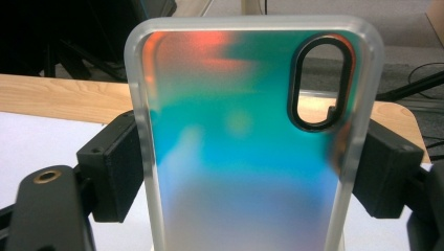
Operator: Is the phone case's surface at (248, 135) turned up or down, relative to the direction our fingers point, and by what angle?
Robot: 6° down.
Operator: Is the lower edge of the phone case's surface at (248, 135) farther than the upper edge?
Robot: Yes.
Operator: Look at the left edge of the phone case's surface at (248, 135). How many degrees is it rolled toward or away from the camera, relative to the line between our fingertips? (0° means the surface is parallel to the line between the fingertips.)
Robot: 4° away.
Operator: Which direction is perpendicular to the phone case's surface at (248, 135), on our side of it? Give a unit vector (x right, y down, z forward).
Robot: x=-0.07, y=0.39, z=-0.92
